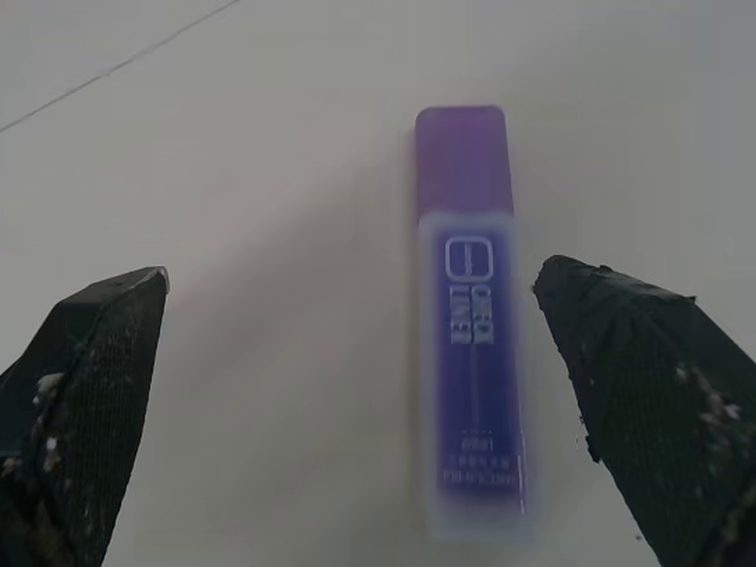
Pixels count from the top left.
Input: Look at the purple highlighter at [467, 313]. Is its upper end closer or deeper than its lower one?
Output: deeper
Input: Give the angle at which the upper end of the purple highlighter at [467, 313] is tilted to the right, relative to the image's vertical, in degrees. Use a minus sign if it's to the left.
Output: -2
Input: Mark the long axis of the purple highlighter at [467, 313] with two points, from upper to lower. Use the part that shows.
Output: [459, 106] and [475, 541]
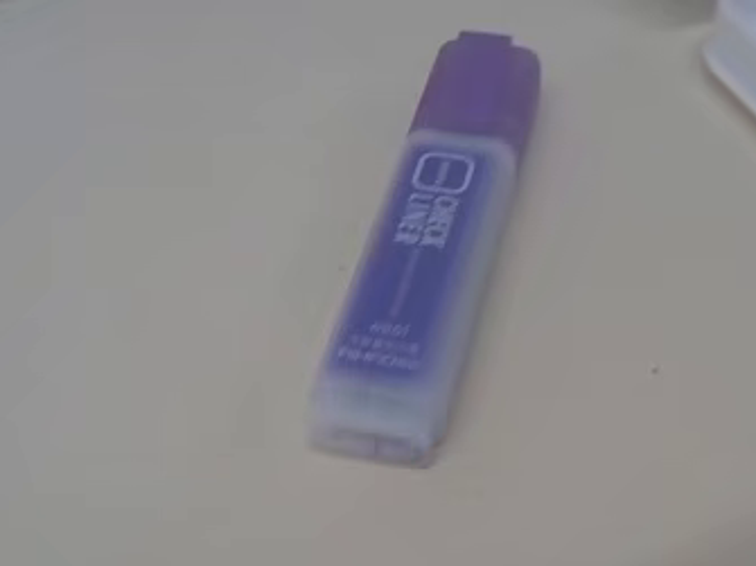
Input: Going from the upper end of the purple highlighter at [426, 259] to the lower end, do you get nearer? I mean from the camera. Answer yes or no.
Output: yes
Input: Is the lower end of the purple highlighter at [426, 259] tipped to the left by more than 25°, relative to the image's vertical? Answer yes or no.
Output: no
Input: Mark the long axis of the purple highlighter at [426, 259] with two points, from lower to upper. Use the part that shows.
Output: [365, 461] and [495, 32]
